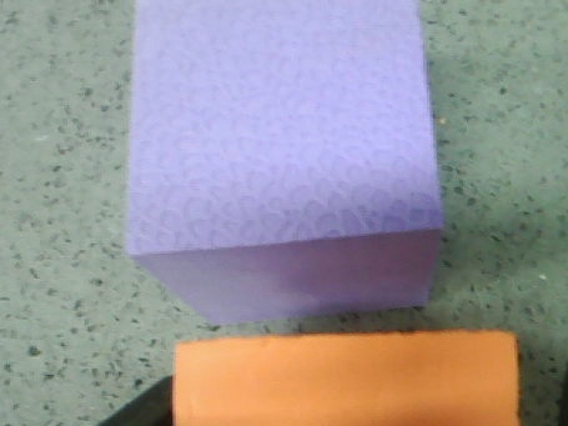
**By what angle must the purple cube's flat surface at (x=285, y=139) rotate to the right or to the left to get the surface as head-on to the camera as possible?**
Turn it 11 deg to the right.

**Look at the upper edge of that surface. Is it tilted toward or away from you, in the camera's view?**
Away from me.

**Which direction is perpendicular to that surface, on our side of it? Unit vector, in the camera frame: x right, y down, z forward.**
(-0.18, -0.40, -0.90)

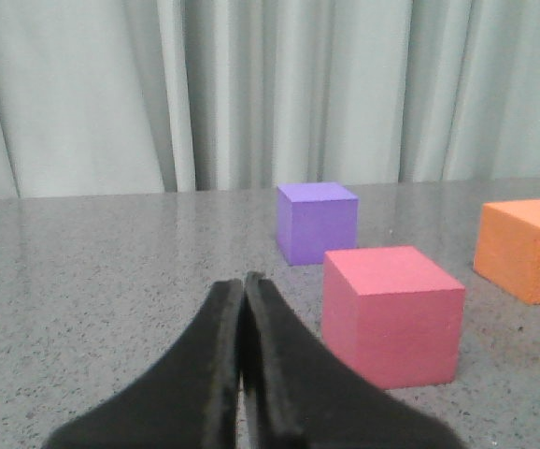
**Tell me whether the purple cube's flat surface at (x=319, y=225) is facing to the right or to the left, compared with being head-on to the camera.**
To the right.

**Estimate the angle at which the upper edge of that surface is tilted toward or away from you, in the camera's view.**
20 deg toward me.

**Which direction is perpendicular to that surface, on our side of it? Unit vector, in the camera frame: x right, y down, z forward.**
(0.20, 0.33, -0.92)

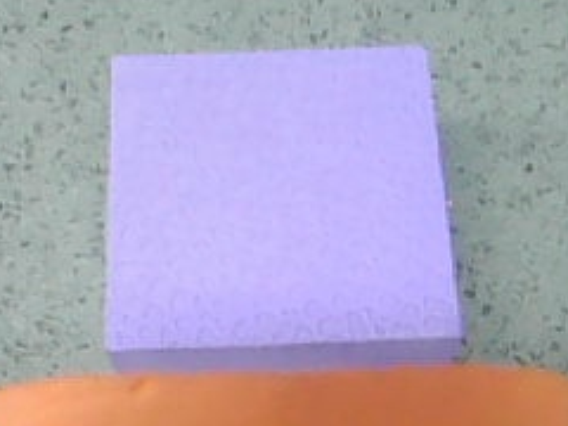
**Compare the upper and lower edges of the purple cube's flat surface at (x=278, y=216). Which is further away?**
The upper edge.

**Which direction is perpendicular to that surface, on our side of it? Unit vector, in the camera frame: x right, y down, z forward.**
(-0.02, -0.49, -0.87)

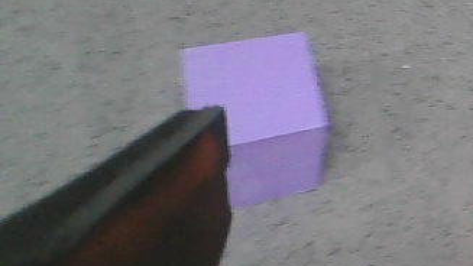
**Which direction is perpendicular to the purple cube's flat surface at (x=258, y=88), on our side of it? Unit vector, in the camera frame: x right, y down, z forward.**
(-0.06, -0.55, -0.83)

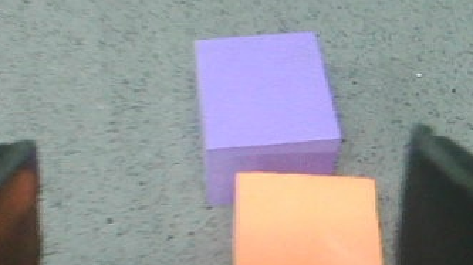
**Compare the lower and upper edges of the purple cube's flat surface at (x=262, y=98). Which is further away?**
The upper edge.

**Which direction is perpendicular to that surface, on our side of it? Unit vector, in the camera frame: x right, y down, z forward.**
(0.02, -0.48, -0.88)

